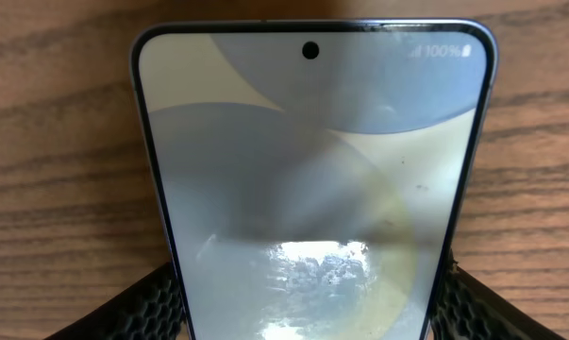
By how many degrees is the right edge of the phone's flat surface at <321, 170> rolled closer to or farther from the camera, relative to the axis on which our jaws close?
1 degree closer to the camera

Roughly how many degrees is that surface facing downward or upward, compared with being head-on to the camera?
25 degrees downward

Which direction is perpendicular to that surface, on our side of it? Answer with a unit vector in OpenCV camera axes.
[-0.05, 0.42, -0.90]

